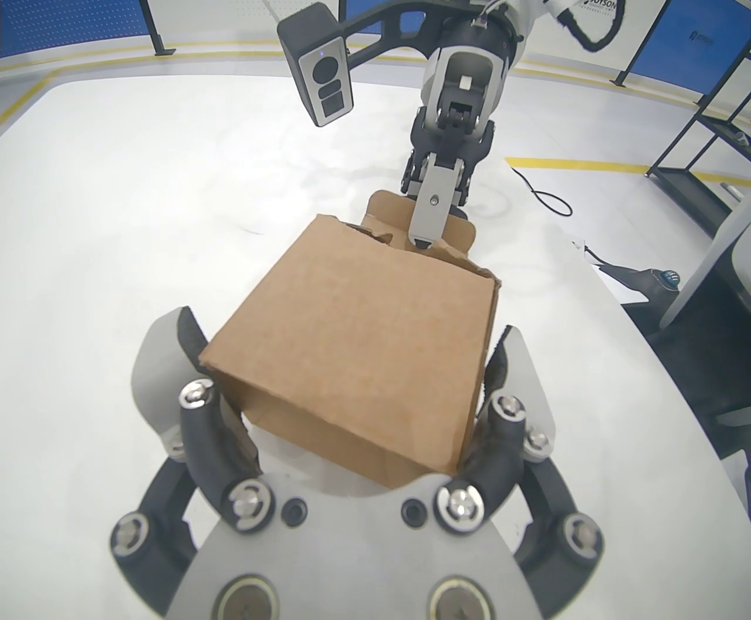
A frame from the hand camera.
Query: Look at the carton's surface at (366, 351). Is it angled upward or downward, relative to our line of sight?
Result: Up
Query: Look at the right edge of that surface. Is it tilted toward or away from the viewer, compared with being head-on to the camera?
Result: Away
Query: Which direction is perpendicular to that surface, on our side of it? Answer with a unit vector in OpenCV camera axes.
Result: x=0.15, y=-0.54, z=-0.83
